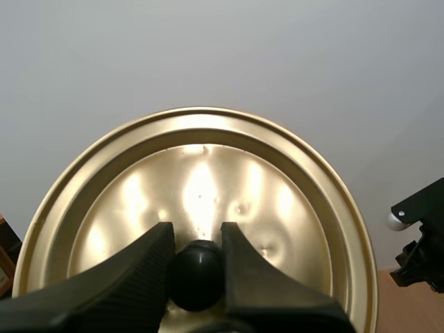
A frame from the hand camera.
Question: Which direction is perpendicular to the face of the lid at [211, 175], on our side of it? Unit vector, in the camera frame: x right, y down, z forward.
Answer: (-0.02, -0.22, -0.98)

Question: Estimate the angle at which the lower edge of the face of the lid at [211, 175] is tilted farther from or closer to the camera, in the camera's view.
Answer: 11 deg closer

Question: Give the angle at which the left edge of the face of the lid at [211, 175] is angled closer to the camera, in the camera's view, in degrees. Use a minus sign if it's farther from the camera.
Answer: -3

